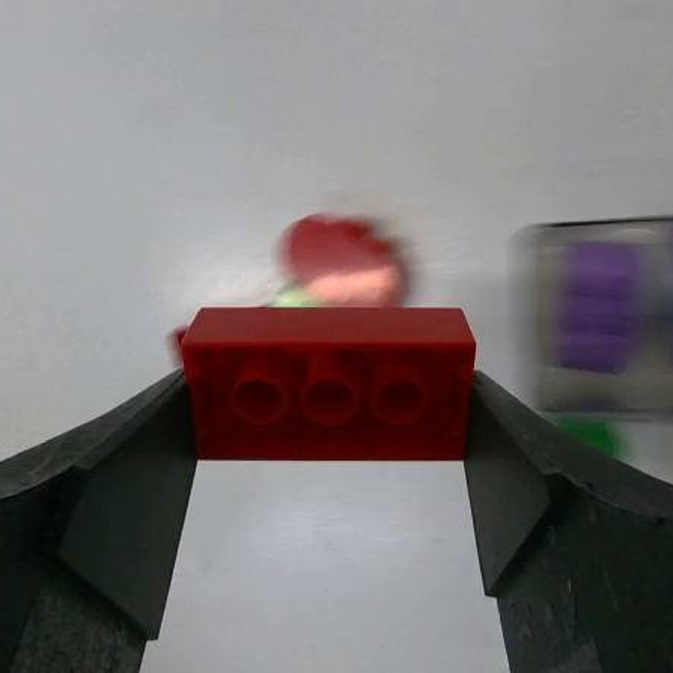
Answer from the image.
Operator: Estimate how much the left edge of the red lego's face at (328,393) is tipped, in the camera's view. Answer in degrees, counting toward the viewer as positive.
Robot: -3
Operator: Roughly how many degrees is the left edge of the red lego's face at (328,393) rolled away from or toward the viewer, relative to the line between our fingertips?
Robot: 0 degrees
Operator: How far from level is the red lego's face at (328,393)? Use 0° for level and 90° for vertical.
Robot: 29 degrees
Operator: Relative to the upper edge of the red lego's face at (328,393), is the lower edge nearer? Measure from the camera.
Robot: nope
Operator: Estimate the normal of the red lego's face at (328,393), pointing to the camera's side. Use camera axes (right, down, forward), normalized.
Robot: (-0.03, 0.47, -0.88)
